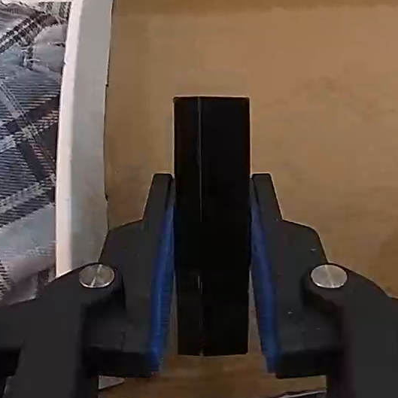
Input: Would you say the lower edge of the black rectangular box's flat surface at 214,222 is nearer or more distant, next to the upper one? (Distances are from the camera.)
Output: More distant.
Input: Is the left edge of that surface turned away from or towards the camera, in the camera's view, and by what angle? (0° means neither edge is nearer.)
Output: Towards the camera by 3°.
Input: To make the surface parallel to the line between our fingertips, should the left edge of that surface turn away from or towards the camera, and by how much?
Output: Turn it away from the camera by 2°.
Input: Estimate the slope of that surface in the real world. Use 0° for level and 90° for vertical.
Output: 26°.
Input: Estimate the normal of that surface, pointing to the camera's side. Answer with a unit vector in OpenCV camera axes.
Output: x=0.02, y=0.16, z=-0.99
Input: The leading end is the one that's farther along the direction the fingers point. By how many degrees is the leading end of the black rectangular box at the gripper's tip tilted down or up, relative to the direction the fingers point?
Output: Up by 69°.
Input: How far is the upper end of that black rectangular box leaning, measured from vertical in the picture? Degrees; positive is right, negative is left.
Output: -1
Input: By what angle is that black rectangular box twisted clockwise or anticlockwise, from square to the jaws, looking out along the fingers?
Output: Anticlockwise by 1°.
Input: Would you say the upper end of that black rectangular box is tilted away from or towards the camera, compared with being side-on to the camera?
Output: Towards the camera.
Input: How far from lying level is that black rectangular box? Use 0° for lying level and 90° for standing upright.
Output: 27°.
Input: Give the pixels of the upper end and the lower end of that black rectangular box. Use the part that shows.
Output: 211,96 and 214,356
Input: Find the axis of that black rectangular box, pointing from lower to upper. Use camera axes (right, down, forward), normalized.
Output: x=-0.01, y=-0.98, z=-0.17
